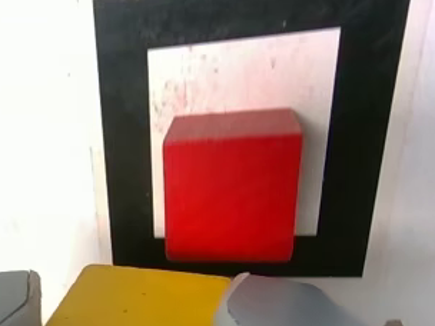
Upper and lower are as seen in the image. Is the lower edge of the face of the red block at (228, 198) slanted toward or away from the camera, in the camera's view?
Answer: away
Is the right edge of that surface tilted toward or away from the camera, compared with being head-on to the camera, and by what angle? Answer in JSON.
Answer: {"direction": "none", "degrees": 0}
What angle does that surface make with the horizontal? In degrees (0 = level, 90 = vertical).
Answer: 5°
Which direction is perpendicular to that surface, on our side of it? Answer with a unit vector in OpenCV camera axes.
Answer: x=-0.01, y=0.34, z=-0.94
